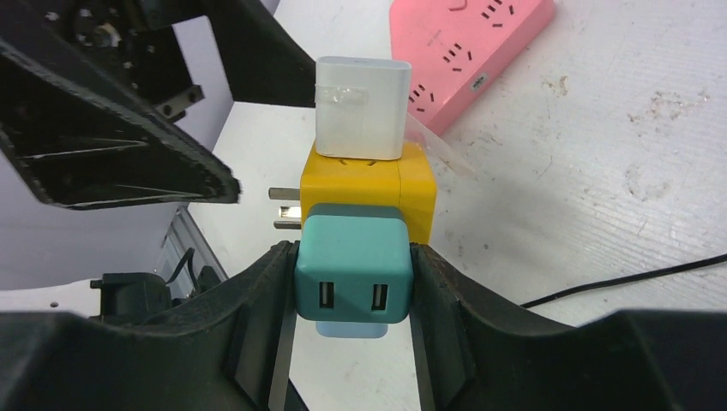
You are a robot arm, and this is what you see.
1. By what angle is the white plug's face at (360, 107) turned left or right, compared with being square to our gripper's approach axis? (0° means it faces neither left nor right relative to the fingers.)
5 degrees left
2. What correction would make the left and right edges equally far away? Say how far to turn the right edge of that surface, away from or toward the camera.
Turn it 4 degrees away from the camera
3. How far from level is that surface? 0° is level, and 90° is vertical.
55 degrees
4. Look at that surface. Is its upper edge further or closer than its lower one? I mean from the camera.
Closer
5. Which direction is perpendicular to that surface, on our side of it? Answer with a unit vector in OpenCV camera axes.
[-0.06, 0.43, -0.90]
